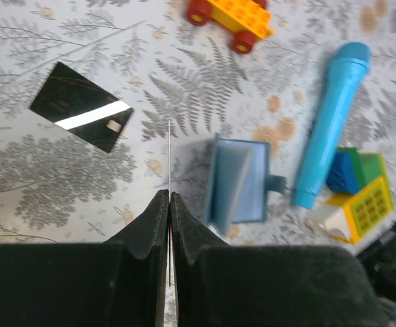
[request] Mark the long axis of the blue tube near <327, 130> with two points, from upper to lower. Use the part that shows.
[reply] <355, 42> and <302, 206>
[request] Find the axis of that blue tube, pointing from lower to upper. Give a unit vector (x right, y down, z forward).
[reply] (0.32, -0.95, 0.05)
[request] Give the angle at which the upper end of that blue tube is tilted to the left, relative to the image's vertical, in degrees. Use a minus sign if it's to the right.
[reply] -18
